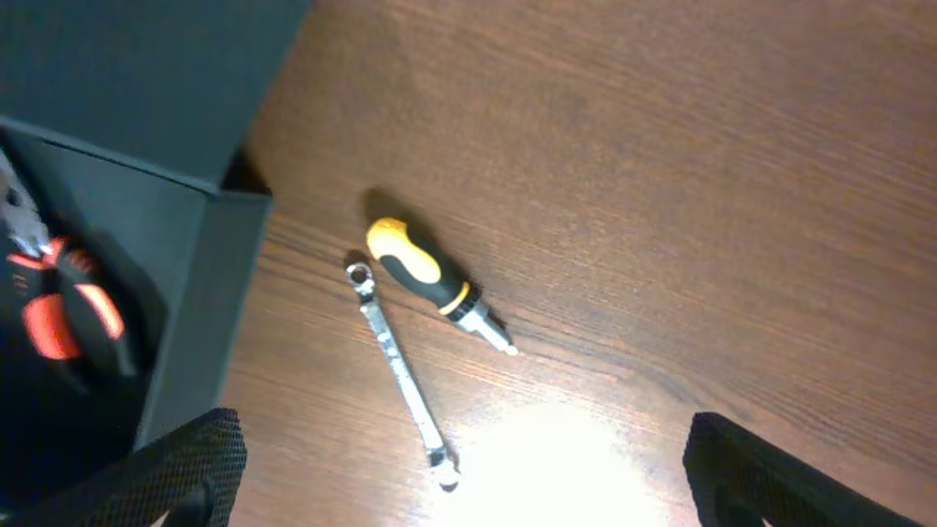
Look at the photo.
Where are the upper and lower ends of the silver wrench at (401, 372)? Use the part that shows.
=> (352, 264) and (454, 488)
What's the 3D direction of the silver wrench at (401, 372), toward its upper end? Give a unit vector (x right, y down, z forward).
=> (-0.36, -0.91, -0.20)
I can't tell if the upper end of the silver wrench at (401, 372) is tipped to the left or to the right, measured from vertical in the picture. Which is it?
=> Left.
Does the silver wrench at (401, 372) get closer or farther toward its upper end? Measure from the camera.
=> Closer.
